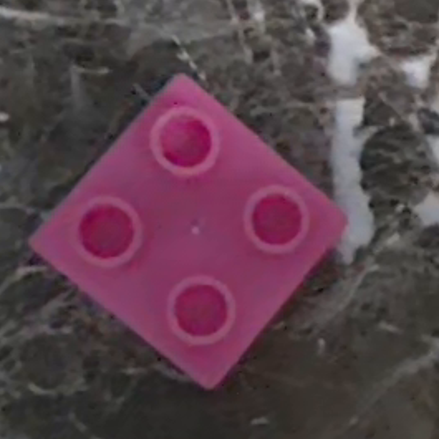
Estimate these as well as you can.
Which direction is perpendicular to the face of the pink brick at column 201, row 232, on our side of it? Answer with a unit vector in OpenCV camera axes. x=0.00, y=-0.17, z=-0.99
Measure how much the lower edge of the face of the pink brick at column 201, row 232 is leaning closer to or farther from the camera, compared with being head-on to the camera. 9° closer.
